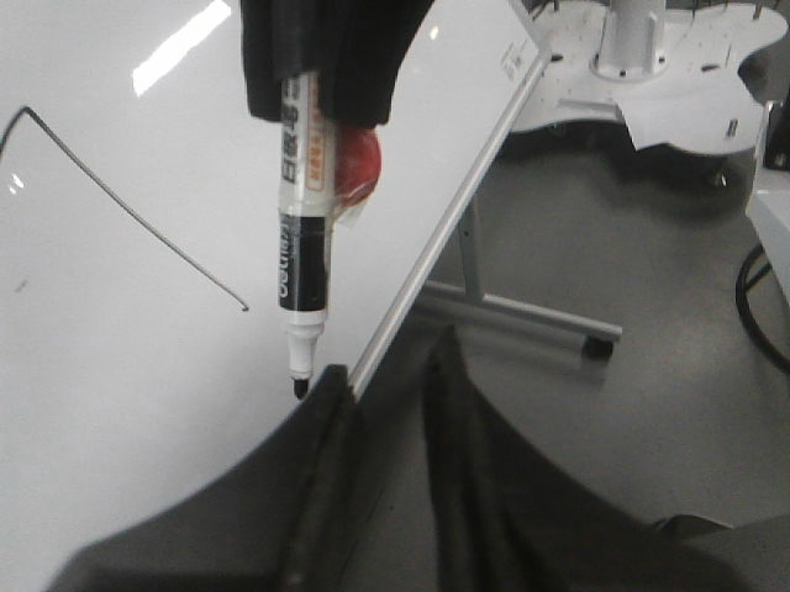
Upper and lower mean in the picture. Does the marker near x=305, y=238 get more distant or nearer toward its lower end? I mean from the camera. More distant.
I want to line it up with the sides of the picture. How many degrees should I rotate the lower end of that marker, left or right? Turn it 1 deg right.
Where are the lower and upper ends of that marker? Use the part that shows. x=301, y=398 and x=309, y=73
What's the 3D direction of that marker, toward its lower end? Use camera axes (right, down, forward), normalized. [-0.08, 0.91, 0.40]
